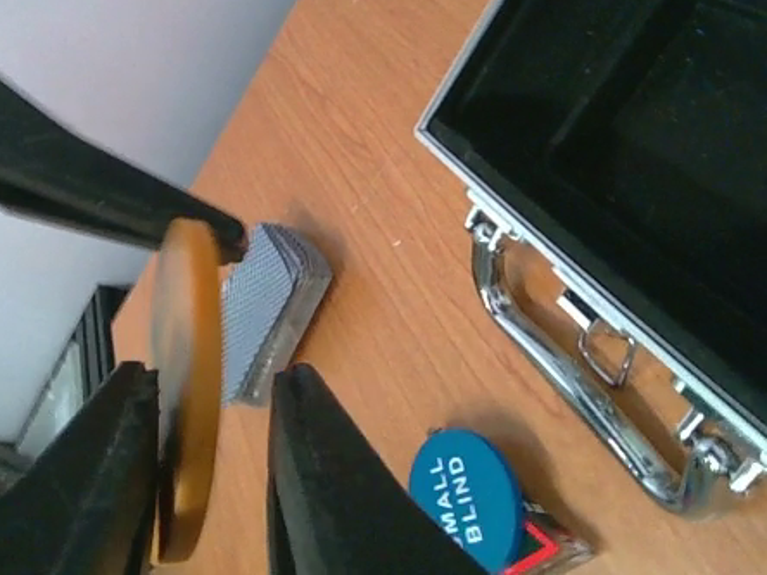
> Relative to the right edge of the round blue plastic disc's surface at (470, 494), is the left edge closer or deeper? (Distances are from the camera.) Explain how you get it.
Normal (right, down, forward): [-0.71, -0.19, -0.68]
Result: Deeper
